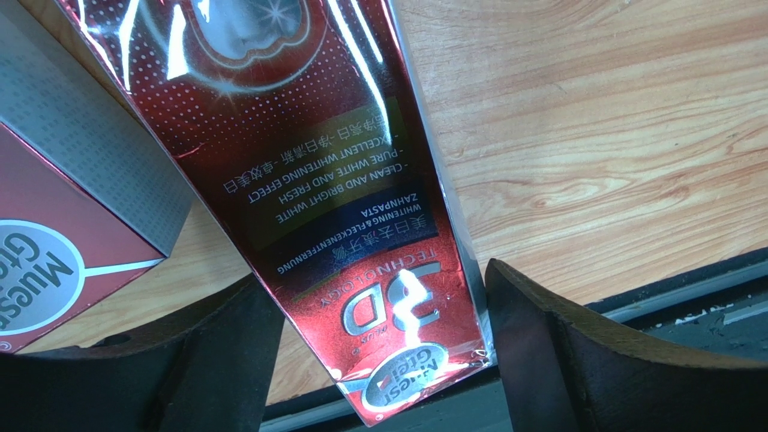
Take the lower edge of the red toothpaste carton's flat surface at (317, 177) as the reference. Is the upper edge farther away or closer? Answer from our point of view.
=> Closer
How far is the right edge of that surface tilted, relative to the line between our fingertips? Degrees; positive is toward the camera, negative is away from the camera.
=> -16
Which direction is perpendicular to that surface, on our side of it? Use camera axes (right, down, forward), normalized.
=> x=0.25, y=0.44, z=-0.86
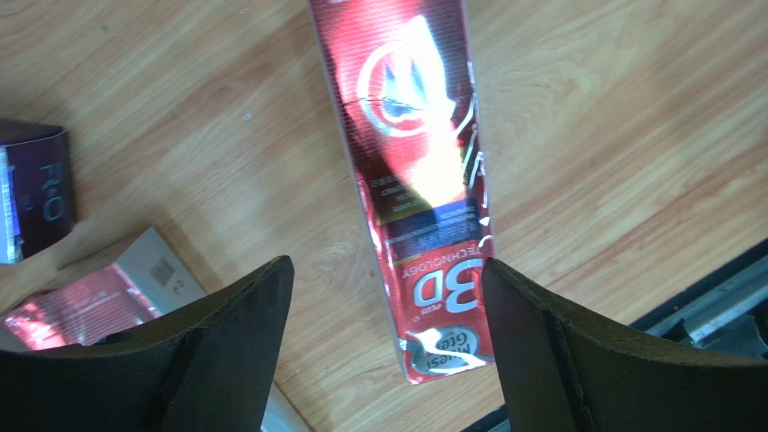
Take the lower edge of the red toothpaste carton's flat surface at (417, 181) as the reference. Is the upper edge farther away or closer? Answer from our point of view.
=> Closer
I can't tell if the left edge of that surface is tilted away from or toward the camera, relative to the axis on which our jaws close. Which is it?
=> Toward the camera
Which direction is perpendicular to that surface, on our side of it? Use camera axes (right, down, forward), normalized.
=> x=0.15, y=0.35, z=-0.93
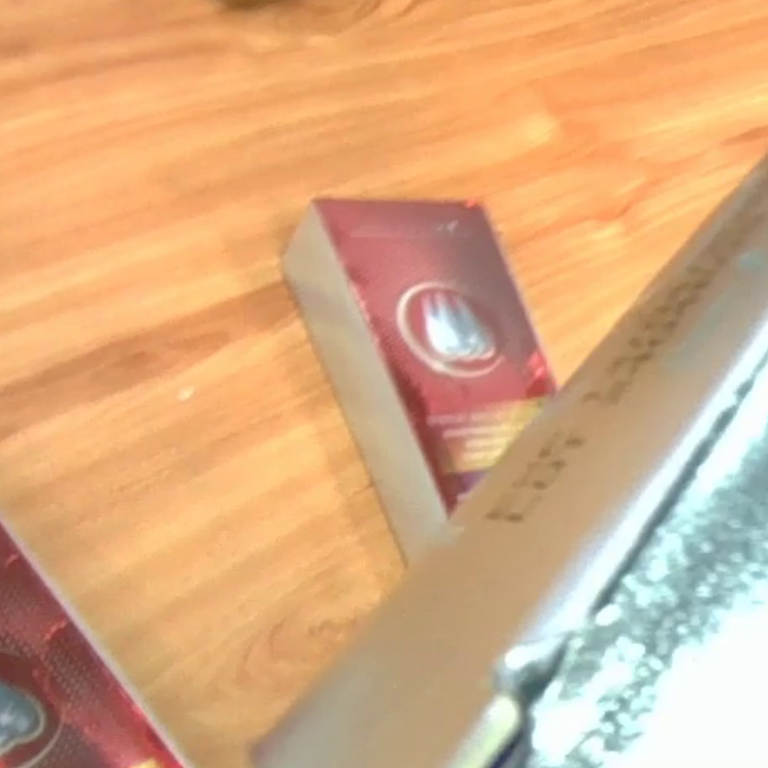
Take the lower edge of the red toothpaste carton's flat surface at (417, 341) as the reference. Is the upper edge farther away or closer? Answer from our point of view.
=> Farther away
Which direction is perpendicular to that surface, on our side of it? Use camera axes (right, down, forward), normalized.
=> x=0.31, y=-0.44, z=-0.85
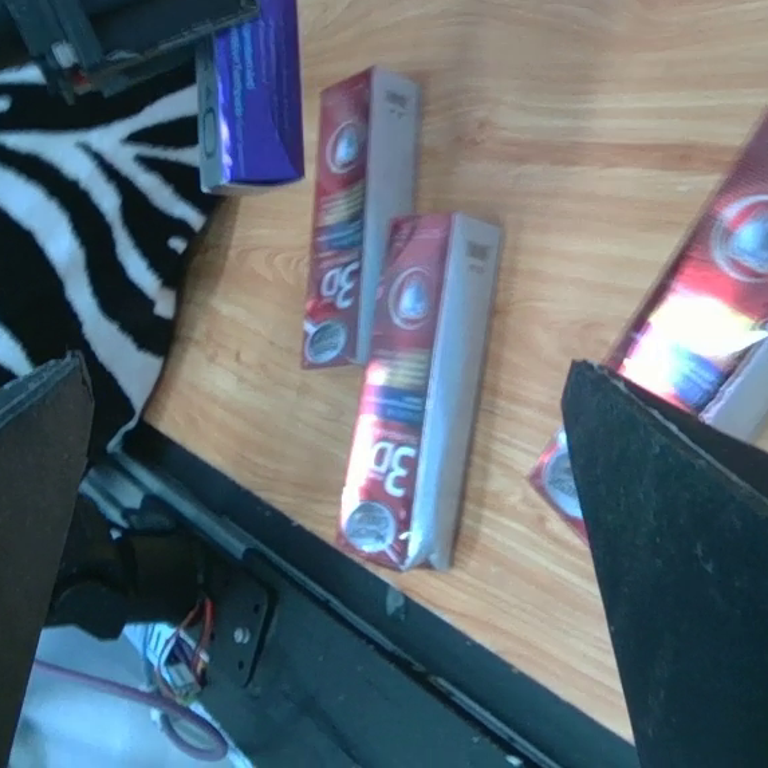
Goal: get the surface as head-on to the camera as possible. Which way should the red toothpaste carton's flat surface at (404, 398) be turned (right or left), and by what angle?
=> Turn it right by 44 degrees
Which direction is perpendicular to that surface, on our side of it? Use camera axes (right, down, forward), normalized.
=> x=-0.71, y=-0.10, z=-0.70
